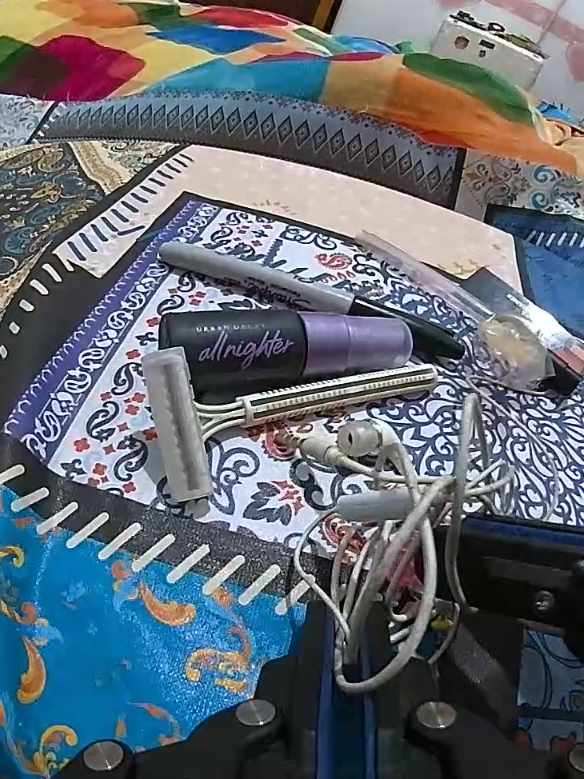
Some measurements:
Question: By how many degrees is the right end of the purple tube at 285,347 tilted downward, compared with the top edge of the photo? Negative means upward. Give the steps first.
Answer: Ends: right 411,347; left 159,354
Result: -1

